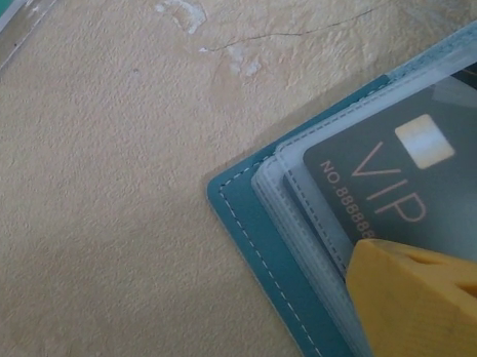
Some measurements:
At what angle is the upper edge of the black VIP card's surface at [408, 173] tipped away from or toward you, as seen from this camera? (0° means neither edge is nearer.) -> Away from me by 2°
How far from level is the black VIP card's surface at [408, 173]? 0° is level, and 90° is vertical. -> 4°
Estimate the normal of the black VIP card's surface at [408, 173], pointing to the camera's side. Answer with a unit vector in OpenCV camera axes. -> x=0.03, y=-0.01, z=-1.00
